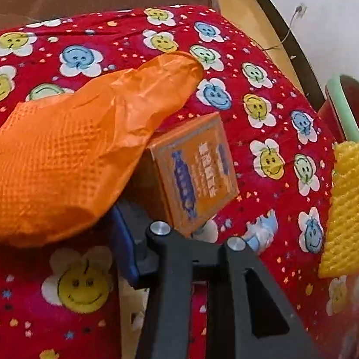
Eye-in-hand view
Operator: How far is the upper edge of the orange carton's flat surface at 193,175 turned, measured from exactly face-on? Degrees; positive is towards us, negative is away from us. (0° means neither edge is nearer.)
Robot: 0
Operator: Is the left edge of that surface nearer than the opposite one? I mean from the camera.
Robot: Yes.
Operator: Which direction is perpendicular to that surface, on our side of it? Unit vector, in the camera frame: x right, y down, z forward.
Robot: x=0.66, y=0.02, z=-0.75
